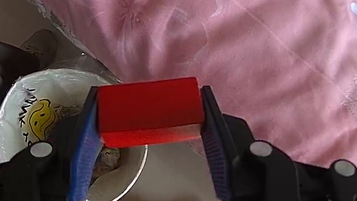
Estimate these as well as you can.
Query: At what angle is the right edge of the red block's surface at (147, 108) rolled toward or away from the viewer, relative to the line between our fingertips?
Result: 2° toward.
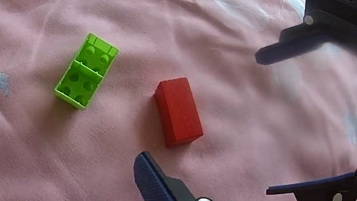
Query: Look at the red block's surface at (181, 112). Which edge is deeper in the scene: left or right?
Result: Right.
